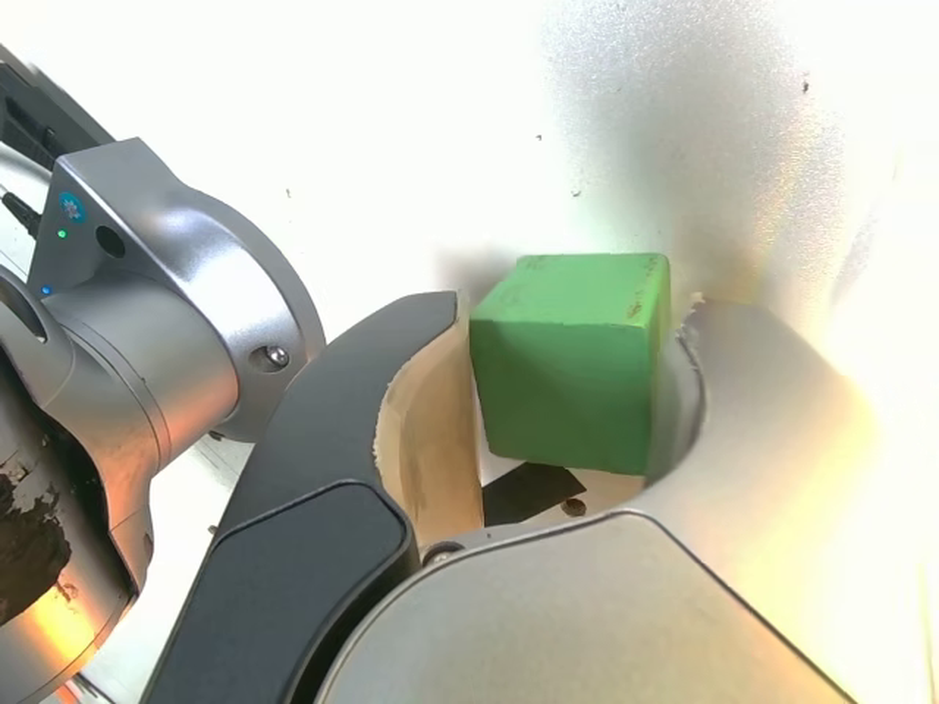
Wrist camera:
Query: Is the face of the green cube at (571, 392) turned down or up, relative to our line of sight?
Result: down
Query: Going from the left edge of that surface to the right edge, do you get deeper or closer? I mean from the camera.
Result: closer
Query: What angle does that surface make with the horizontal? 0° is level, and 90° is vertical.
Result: 6°
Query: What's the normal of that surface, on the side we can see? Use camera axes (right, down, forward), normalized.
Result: [-0.33, 0.42, -0.85]
